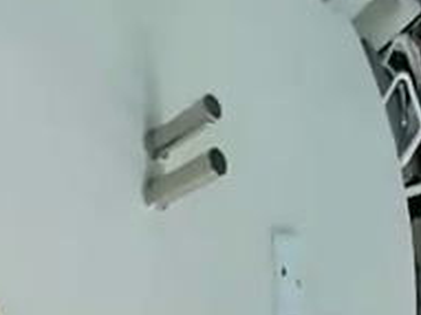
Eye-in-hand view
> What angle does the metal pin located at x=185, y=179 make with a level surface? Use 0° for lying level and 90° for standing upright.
89°
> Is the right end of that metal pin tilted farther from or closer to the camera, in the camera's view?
closer to the camera
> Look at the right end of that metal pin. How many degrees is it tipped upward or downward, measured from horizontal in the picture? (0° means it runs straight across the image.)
28° upward
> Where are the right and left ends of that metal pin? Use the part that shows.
x=224, y=157 and x=145, y=199
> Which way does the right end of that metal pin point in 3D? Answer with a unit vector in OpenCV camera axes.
(0.75, -0.36, -0.55)
